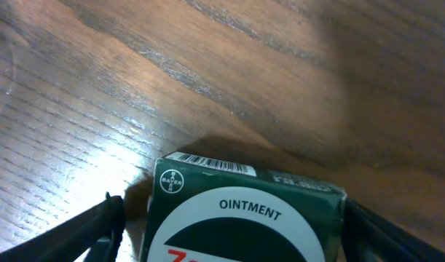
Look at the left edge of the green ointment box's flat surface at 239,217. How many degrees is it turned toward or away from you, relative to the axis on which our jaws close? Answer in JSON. {"direction": "away", "degrees": 1}
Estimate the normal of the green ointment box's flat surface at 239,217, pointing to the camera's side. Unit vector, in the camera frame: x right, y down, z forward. [-0.05, -0.01, -1.00]
